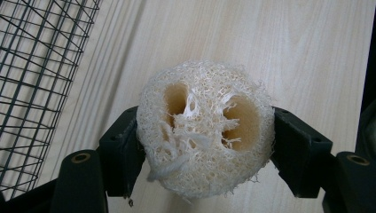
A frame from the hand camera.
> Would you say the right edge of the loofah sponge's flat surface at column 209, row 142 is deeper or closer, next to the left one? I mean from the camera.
deeper
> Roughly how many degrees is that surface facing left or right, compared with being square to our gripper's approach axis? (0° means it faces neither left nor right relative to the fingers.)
right by 6°
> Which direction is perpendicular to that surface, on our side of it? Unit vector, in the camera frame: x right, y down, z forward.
x=0.10, y=-0.24, z=-0.97
